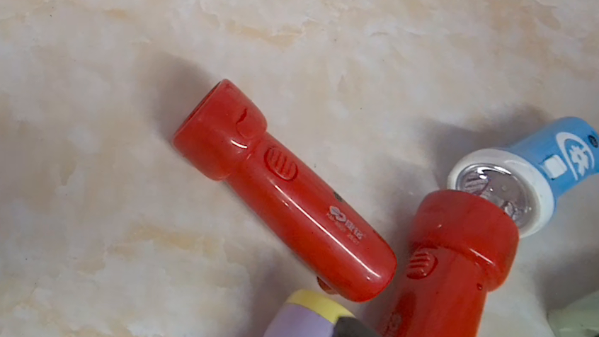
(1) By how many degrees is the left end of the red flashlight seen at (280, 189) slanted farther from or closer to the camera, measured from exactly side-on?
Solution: closer by 18 degrees
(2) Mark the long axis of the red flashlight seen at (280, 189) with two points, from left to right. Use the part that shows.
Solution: (196, 106) and (382, 290)
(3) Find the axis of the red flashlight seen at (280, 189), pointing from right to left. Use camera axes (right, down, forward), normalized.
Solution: (-0.68, -0.67, -0.29)
